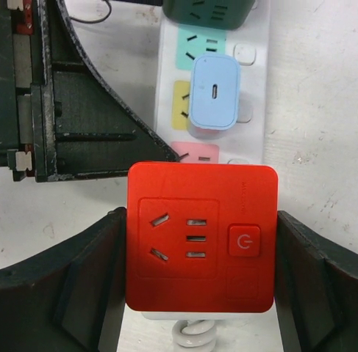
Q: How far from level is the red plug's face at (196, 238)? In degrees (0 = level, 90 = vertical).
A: 11 deg
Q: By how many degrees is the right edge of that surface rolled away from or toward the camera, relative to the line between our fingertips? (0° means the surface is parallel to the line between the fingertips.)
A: 1 deg away
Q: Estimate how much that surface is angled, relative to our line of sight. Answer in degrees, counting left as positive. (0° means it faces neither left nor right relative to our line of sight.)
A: 1
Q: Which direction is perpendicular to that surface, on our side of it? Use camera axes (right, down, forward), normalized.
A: (-0.07, 0.00, -1.00)
